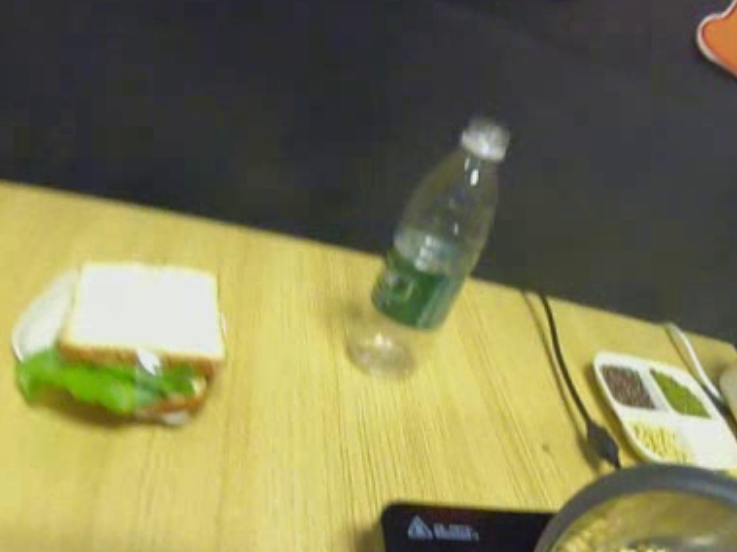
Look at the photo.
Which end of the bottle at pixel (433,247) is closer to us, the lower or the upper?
the upper end
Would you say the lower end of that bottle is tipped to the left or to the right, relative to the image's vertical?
to the left
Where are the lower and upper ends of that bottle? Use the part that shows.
(370,372) and (495,122)
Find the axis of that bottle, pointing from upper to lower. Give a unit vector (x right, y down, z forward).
(-0.35, 0.87, 0.34)
